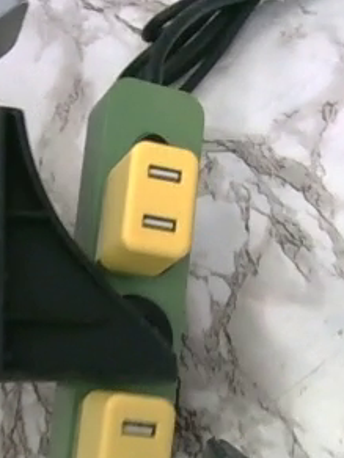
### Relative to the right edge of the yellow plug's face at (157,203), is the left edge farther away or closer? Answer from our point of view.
closer

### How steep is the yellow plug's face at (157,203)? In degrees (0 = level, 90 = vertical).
38°

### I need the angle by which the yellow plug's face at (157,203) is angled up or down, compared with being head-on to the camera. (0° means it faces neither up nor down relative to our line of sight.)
up by 14°

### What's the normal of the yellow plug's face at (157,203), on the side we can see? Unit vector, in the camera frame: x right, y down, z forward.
(0.32, -0.19, -0.93)

